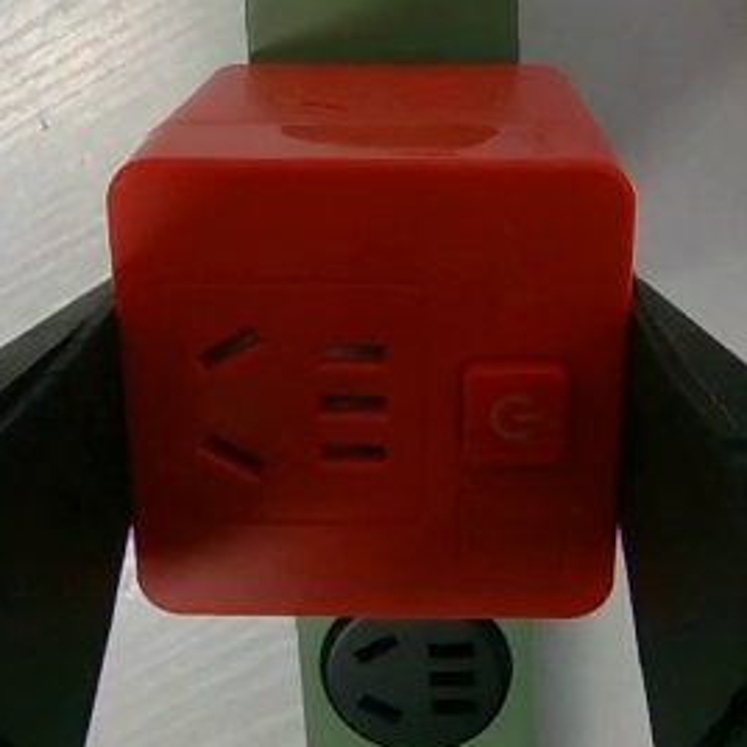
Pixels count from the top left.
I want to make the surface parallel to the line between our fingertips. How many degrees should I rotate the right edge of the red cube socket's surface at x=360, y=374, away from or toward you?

0°

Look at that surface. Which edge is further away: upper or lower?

Lower

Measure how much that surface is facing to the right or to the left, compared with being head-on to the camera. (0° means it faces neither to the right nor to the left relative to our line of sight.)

4° left

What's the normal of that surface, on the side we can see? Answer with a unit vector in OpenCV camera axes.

(-0.05, 0.43, -0.90)

